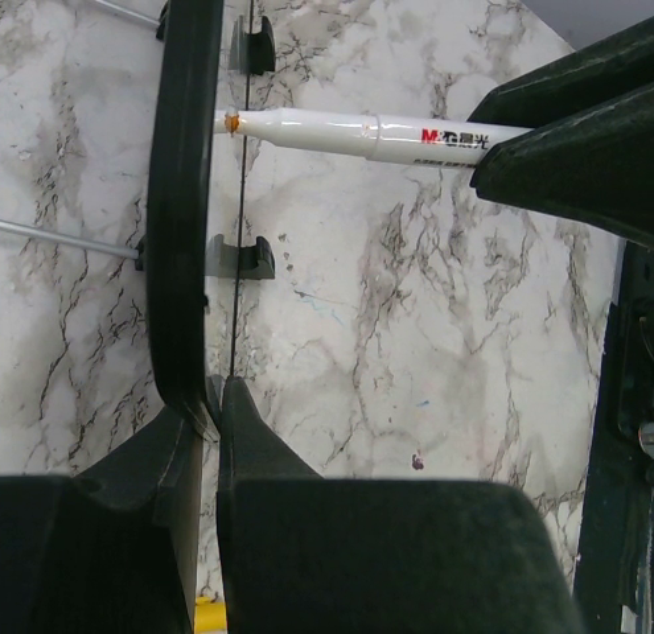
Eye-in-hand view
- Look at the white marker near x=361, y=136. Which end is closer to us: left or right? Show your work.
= Ends: left x=214, y=120; right x=523, y=154
Axis, right to left (right, down, forward): (-0.97, -0.09, -0.21)
Result: Left
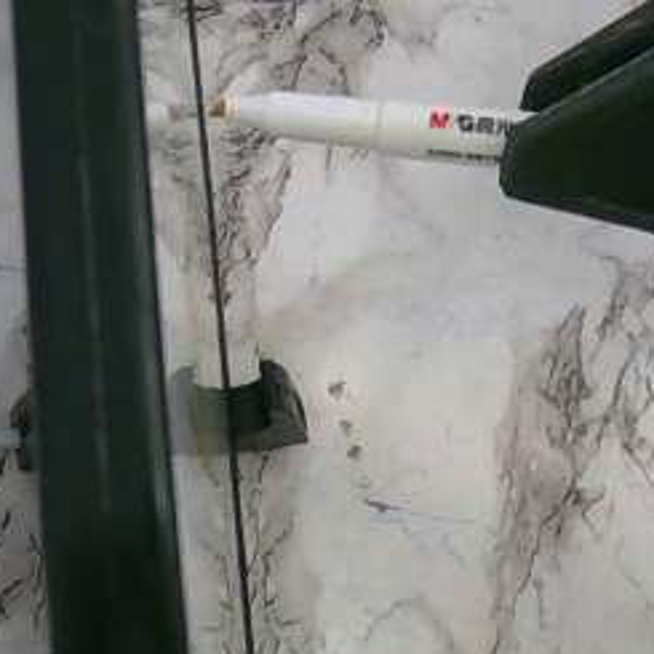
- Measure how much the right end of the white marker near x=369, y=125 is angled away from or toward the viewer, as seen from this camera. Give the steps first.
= Ends: right x=525, y=143; left x=214, y=107
Axis, left to right (right, down, forward): (0.98, 0.13, -0.14)
Result: Toward by 7 deg
